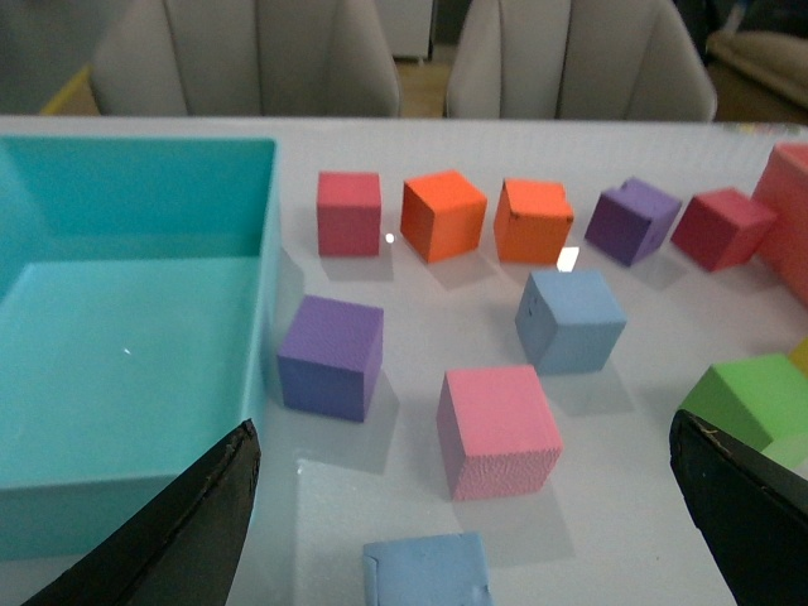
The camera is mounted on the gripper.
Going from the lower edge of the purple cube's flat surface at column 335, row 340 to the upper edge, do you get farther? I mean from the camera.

yes

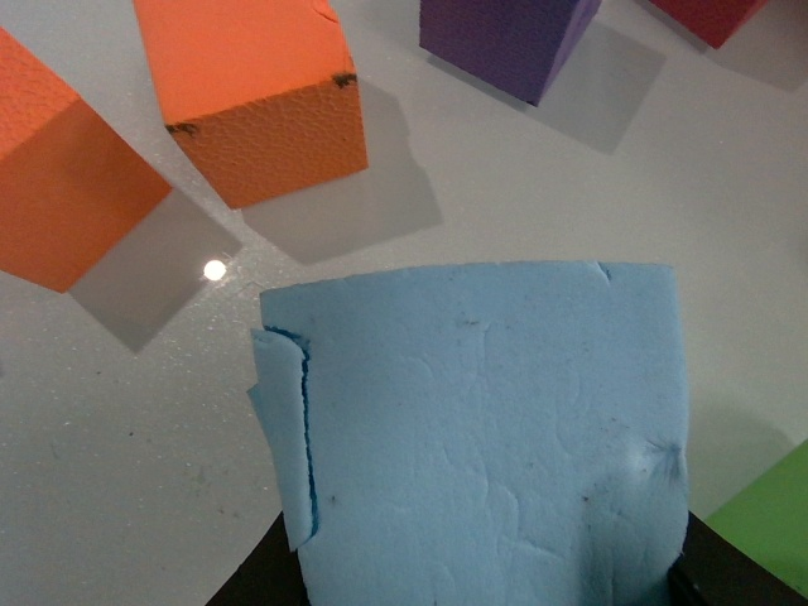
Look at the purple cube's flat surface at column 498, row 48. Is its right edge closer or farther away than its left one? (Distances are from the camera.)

closer

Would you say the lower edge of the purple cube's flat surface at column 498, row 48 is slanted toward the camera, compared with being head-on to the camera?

no

